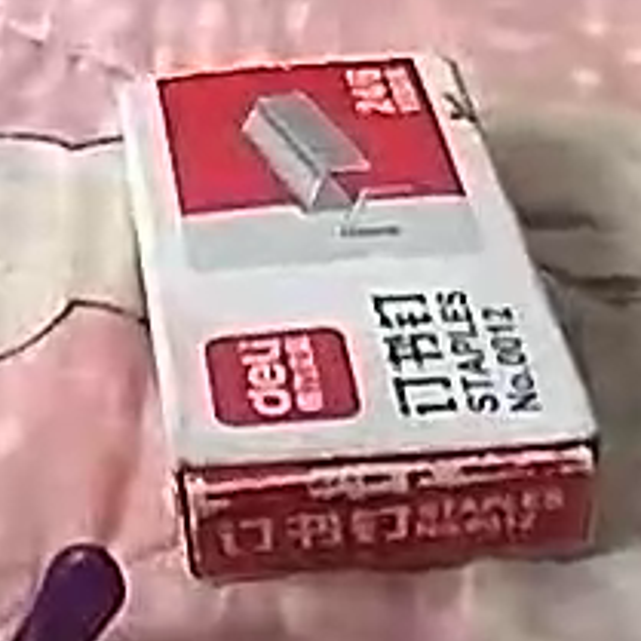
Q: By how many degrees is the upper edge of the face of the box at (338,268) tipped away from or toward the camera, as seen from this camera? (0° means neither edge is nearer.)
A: 53° away
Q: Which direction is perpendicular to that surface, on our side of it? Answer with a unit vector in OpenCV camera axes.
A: x=-0.02, y=-0.78, z=-0.63
